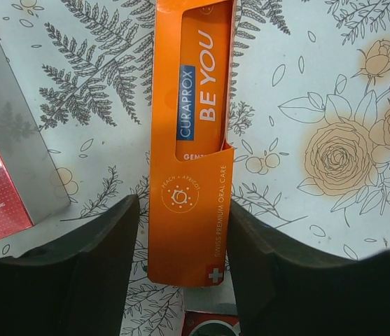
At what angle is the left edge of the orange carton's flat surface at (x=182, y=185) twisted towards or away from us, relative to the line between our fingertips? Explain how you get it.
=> Normal (right, down, forward): (0.06, 0.08, -0.99)
Line between the fingertips: (1.00, 0.00, 0.04)
Result: Towards by 1 degree
